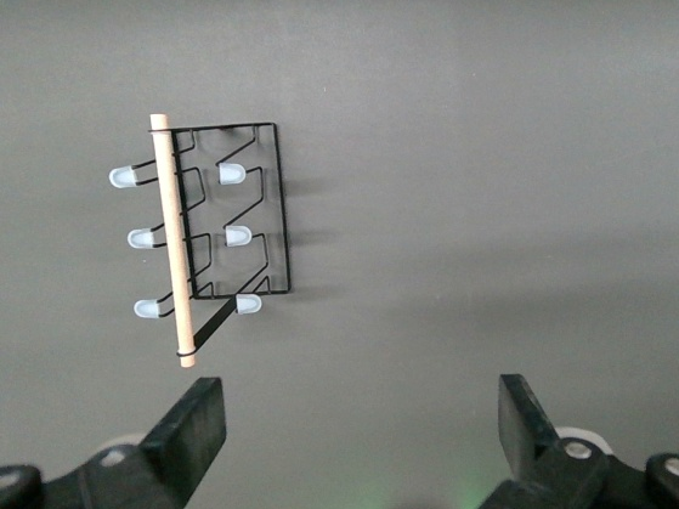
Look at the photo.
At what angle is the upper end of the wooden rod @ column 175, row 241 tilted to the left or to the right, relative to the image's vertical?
7 degrees to the left
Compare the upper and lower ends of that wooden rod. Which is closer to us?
The upper end
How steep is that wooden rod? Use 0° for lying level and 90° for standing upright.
1 degree
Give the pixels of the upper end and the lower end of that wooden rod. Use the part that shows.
column 161, row 114 and column 190, row 367
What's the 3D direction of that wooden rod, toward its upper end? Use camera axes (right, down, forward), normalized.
(-0.05, -0.97, -0.23)
